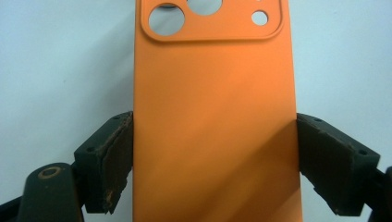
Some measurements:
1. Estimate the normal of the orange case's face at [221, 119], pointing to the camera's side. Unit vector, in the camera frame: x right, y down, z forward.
[0.01, -0.06, -1.00]
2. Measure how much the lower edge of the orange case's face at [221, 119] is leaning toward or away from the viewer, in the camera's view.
1° toward the viewer
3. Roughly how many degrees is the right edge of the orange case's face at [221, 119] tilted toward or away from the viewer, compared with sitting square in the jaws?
1° away from the viewer
